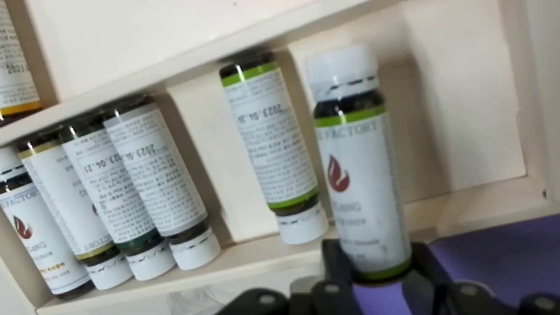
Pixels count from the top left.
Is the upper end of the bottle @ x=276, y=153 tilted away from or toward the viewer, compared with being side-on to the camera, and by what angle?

toward the viewer by 10°

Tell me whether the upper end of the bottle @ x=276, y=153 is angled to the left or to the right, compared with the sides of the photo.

to the left

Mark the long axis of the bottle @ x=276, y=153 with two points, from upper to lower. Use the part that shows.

x=246, y=57 and x=305, y=243

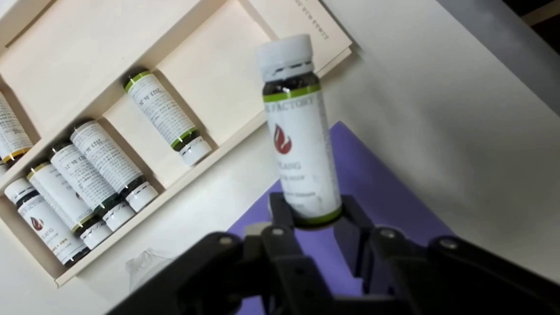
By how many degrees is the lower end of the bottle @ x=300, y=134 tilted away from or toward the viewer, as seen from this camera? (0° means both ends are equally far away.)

away from the viewer by 9°

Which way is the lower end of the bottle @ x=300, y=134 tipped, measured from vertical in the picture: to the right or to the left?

to the right

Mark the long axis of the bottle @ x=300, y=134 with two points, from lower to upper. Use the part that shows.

x=317, y=225 and x=282, y=38

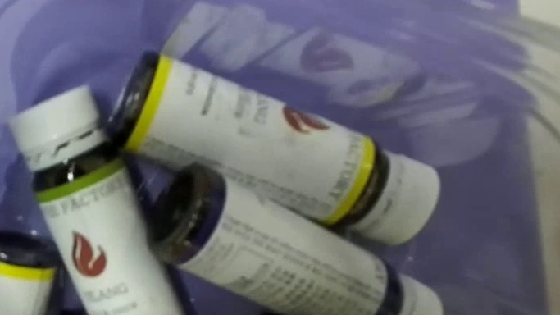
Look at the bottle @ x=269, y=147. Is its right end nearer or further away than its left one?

further away

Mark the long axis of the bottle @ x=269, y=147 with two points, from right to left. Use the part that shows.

x=430, y=216 and x=123, y=85

